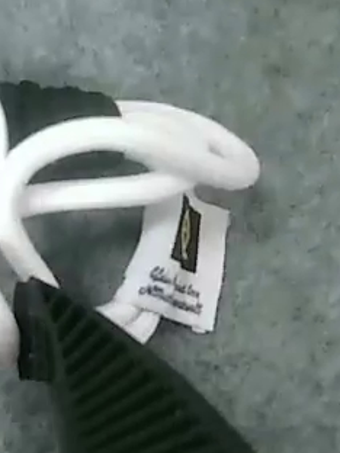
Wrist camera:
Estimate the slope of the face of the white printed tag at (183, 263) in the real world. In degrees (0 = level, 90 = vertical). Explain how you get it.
Normal (right, down, forward): (0.45, -0.01, -0.89)
Up: (0.32, -0.02, -0.95)
Result: 8°
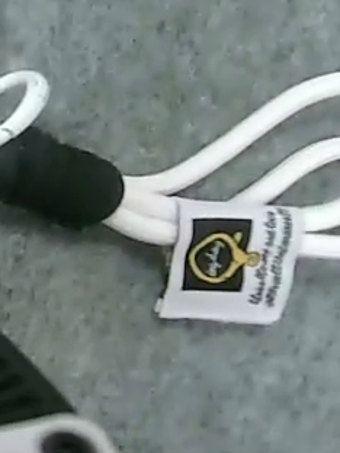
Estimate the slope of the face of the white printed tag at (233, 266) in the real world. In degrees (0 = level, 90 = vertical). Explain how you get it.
Normal (right, down, forward): (0.47, 0.23, -0.85)
Up: (0.58, 0.05, -0.82)
Result: 12°
